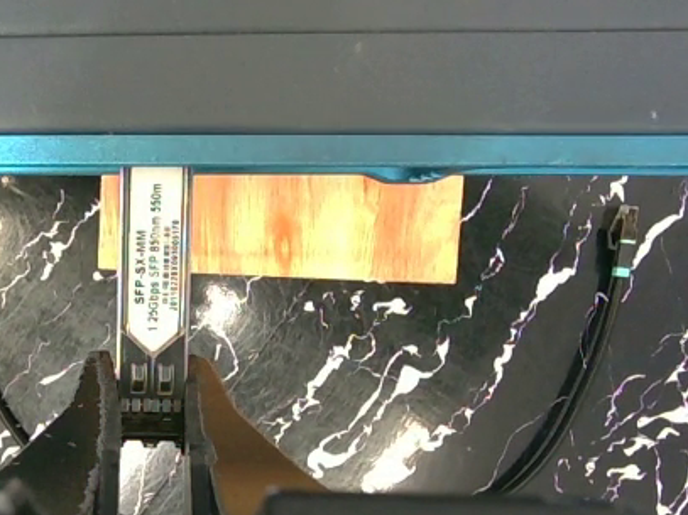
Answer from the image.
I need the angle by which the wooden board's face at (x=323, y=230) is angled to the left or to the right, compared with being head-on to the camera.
12 degrees right.
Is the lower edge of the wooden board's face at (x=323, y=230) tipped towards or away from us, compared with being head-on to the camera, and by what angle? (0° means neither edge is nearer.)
2 degrees away.
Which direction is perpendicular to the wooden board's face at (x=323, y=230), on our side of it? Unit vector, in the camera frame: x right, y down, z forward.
(0.24, 0.07, -0.97)
